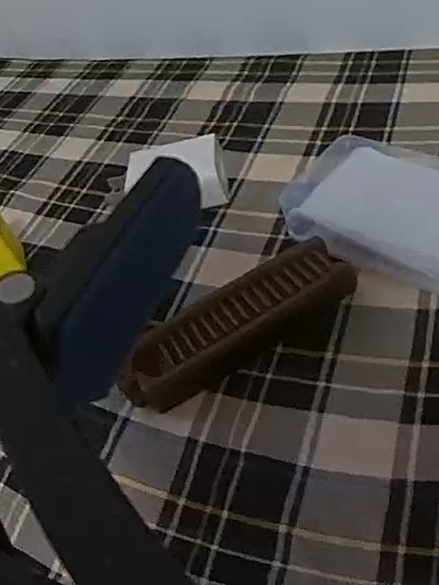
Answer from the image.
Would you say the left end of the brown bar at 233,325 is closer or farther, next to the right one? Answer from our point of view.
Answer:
closer
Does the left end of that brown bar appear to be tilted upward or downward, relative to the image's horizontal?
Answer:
down
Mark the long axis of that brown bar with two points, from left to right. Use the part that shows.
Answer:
124,394 and 340,251
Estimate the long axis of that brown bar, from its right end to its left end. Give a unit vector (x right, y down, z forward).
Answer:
x=-0.82, y=0.55, z=-0.15
